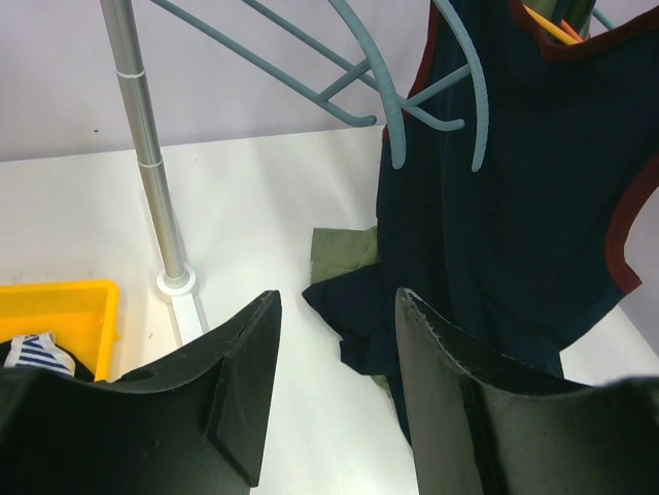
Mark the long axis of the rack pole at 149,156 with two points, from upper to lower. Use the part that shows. 114,0 and 179,287
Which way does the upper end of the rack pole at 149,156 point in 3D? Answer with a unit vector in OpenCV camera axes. x=0.18, y=-0.58, z=-0.80
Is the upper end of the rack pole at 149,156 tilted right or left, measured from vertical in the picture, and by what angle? Left by 13 degrees.
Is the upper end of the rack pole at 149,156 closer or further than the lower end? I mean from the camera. Closer.
